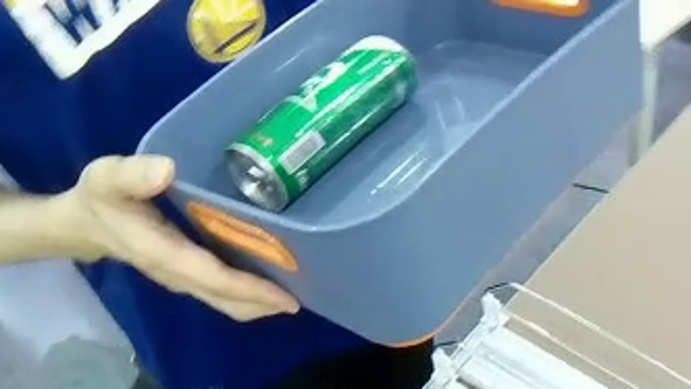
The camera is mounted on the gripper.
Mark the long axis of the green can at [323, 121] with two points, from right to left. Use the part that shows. [407, 51] and [242, 194]
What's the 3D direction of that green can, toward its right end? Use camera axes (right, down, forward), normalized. [0.65, -0.64, 0.40]
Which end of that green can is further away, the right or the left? The right end.
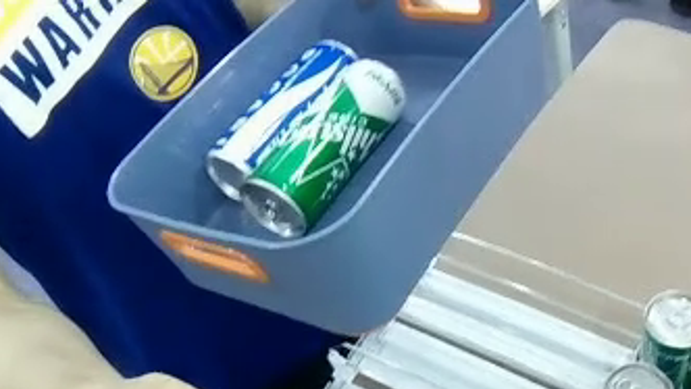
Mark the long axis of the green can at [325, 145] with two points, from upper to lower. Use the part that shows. [390, 68] and [263, 225]
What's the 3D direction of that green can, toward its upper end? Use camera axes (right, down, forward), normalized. [0.55, -0.74, 0.39]
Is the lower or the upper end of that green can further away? The upper end.
